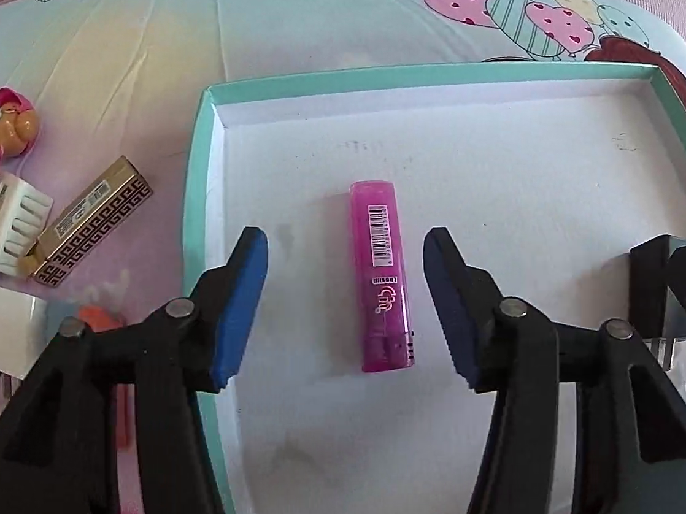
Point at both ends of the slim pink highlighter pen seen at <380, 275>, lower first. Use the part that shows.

<391, 370> and <368, 180>

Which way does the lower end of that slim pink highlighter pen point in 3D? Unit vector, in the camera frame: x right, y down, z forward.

(0.09, 0.96, -0.25)

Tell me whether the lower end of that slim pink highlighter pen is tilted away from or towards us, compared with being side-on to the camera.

towards

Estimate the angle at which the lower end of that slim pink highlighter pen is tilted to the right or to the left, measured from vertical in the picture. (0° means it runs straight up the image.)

7° right

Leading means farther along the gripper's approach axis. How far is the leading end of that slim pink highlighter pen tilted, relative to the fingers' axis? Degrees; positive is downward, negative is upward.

-43

